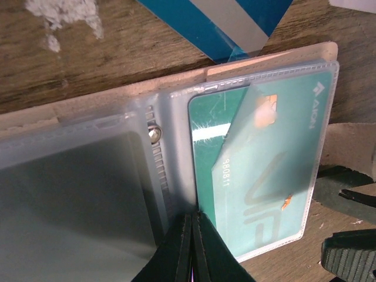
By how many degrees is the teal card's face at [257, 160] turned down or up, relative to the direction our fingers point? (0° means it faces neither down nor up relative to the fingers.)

3 degrees down.

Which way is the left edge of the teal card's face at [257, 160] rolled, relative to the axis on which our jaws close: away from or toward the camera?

Toward the camera.

